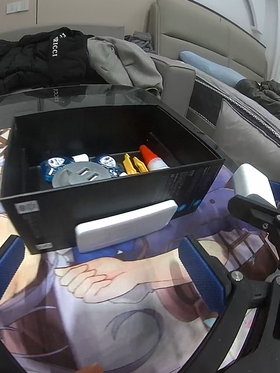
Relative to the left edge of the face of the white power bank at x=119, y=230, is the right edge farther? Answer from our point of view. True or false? true
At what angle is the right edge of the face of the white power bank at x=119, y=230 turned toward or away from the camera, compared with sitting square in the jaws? away from the camera by 18°
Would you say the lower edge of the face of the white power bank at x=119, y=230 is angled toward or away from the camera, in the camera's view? away from the camera
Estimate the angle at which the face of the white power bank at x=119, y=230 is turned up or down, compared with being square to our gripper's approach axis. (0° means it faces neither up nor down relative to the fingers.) down by 28°
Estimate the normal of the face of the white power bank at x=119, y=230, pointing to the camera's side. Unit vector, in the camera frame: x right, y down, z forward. (0.45, 0.67, -0.59)
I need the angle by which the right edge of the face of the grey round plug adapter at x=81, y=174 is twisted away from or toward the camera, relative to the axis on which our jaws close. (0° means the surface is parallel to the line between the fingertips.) away from the camera by 1°
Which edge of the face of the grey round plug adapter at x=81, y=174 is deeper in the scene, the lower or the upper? the upper edge
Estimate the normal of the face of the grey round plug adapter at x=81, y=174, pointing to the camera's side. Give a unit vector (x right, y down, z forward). (0.16, -0.72, -0.67)
